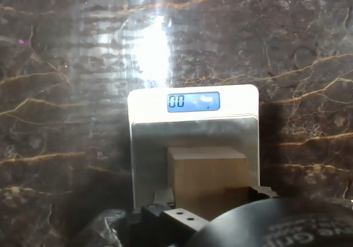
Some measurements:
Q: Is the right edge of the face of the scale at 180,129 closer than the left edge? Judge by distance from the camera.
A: no
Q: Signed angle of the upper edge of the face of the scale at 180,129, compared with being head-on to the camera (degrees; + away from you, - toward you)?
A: -4
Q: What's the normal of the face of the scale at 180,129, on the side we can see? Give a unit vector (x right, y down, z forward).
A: x=0.14, y=0.04, z=-0.99
